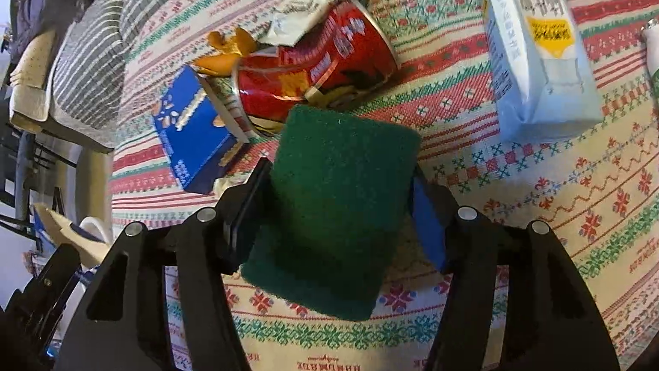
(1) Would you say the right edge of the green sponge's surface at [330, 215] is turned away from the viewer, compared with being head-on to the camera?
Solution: no
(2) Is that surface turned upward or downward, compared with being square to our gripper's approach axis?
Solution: up
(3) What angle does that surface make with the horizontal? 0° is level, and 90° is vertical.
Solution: 12 deg
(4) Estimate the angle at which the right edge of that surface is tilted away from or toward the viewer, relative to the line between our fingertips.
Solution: toward by 7 deg
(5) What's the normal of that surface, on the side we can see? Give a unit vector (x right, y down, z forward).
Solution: (-0.14, -0.09, -0.98)
